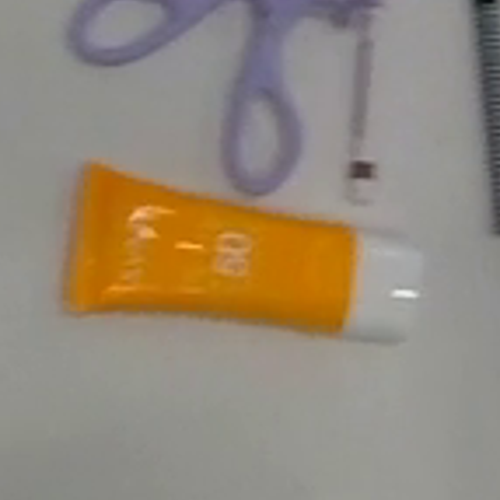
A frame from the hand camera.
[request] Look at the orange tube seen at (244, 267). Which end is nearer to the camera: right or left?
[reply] The left end
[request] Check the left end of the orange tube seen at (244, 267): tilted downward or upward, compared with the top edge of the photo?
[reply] Upward
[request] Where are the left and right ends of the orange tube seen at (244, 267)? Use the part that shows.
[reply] (69, 236) and (417, 298)
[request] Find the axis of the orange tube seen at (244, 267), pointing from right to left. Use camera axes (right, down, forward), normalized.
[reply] [-0.93, -0.17, -0.32]
